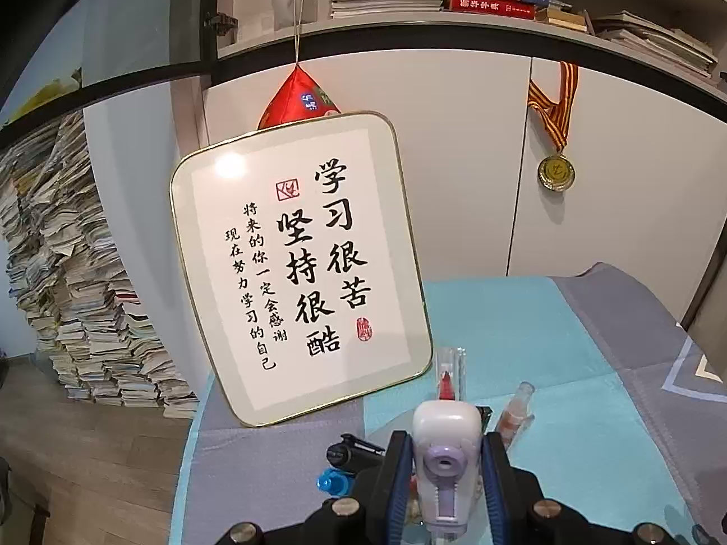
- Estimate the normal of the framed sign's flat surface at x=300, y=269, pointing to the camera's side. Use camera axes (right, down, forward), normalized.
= x=0.17, y=0.06, z=-0.98
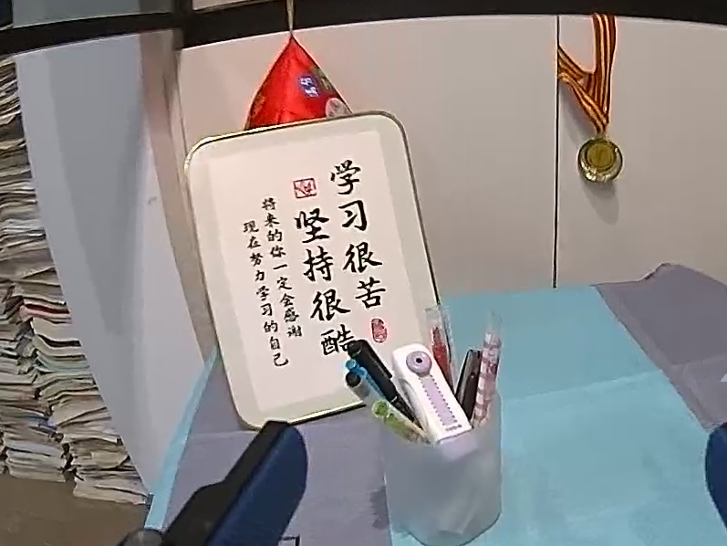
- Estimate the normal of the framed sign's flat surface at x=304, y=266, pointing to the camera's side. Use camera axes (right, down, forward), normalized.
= x=0.17, y=-0.05, z=-0.98
